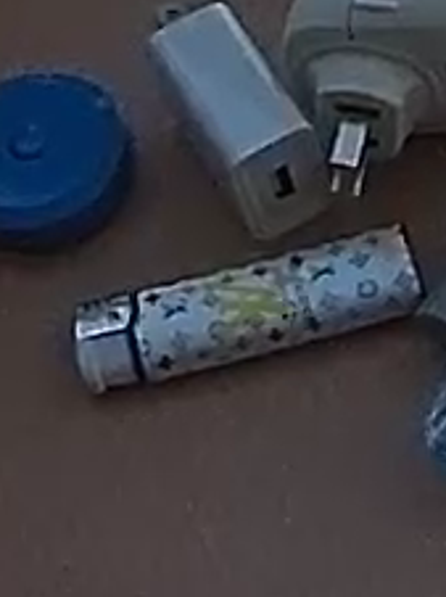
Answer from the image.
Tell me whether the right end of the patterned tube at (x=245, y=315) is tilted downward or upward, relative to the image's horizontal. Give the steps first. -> Ends: right (x=417, y=266); left (x=72, y=359)
Result: up
